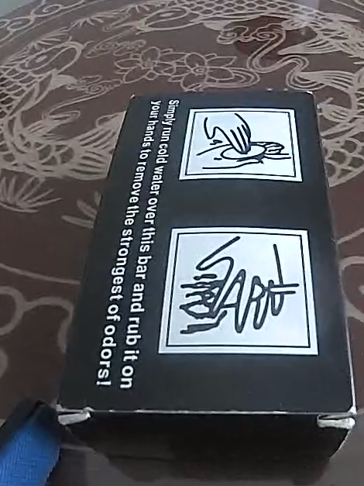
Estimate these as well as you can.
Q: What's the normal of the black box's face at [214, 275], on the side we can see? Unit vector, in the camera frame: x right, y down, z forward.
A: [-0.12, -0.64, -0.76]
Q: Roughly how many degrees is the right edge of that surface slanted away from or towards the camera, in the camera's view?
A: Towards by 5 deg
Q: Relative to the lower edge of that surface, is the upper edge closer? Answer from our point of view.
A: No
